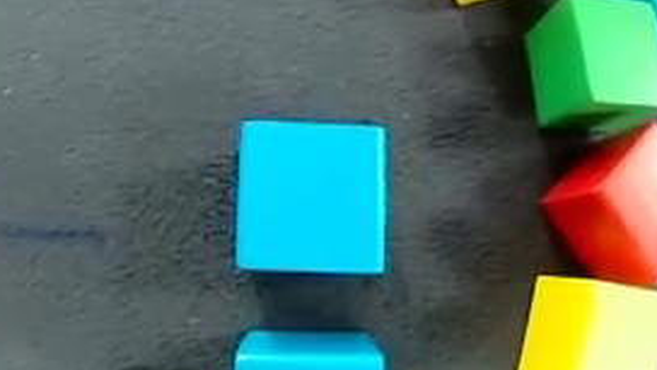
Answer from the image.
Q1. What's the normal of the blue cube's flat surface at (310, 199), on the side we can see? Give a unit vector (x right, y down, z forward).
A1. x=0.07, y=-0.13, z=-0.99

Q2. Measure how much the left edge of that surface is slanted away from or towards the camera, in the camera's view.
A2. 2° towards the camera.

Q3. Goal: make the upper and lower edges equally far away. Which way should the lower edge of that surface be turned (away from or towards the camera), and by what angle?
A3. Turn it 6° away from the camera.

